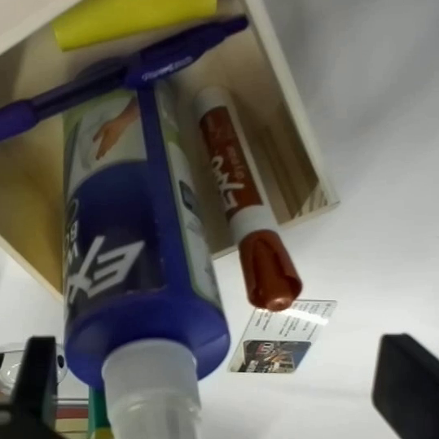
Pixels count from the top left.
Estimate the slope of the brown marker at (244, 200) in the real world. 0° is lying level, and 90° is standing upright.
87°.
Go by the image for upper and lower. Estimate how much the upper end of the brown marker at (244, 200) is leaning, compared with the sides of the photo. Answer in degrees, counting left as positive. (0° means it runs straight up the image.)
18
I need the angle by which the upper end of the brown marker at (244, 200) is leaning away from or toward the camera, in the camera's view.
Away from the camera by 46°.
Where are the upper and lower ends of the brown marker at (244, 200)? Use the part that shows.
(207, 88) and (281, 310)
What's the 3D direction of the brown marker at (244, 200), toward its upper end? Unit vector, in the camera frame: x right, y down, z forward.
x=-0.20, y=-0.70, z=0.68
